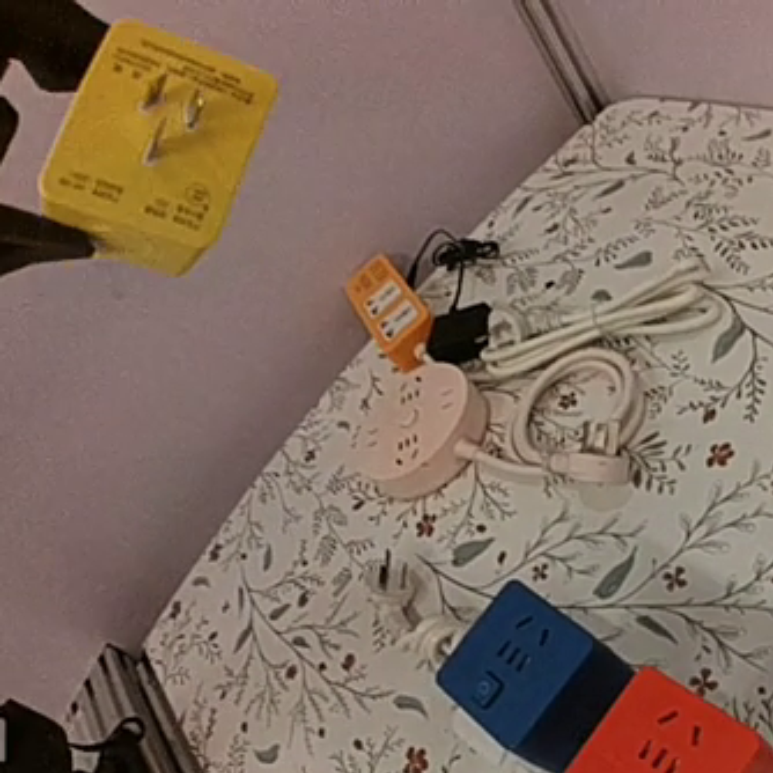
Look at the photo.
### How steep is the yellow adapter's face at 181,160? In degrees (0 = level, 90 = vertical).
76 deg

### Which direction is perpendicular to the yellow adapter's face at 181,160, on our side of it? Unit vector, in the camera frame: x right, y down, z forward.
(0.40, -0.01, -0.92)

